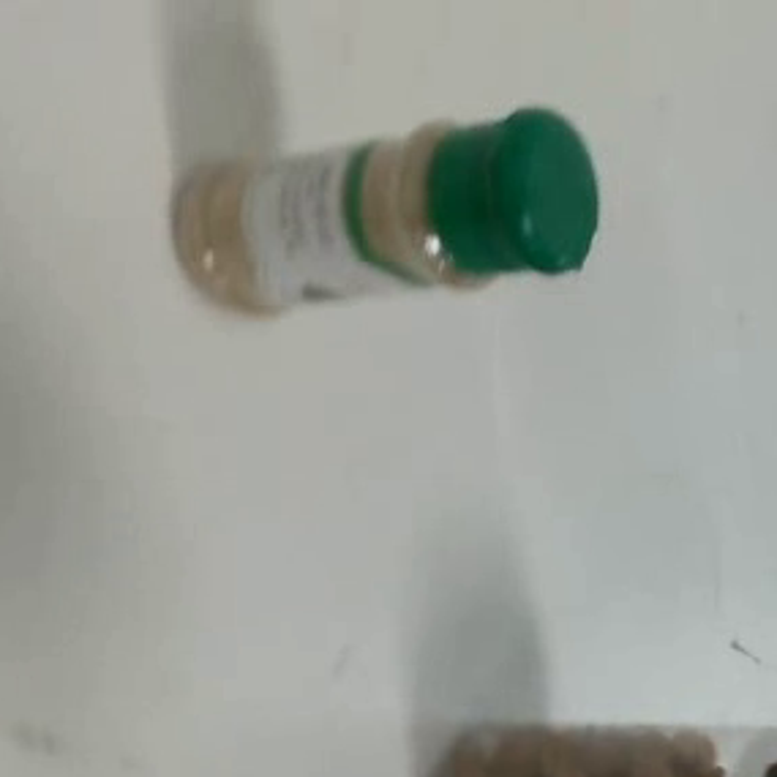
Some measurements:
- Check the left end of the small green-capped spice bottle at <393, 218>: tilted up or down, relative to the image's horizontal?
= down
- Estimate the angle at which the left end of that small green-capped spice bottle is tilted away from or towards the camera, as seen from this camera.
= 39 deg away
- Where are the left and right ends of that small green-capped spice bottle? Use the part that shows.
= <179, 254> and <596, 184>
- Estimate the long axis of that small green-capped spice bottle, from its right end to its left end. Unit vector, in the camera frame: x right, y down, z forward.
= [-0.76, 0.10, 0.64]
